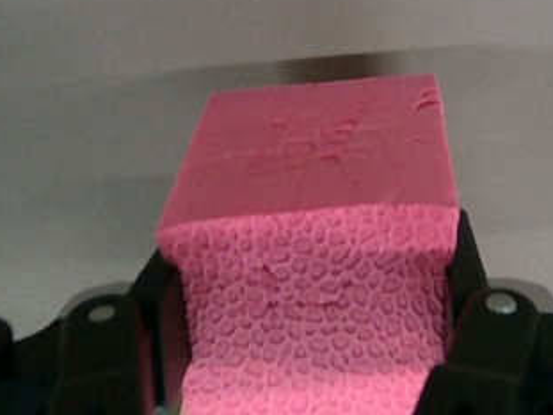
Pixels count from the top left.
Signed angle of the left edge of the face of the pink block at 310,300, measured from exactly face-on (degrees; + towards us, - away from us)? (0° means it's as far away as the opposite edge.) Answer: -5
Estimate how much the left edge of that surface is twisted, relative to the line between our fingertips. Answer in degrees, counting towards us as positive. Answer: -1
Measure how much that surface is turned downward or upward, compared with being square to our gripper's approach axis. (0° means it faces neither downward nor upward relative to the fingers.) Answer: 0°.
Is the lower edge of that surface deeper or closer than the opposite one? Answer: Deeper.
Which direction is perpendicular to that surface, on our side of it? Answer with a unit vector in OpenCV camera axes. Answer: x=-0.13, y=0.40, z=-0.91
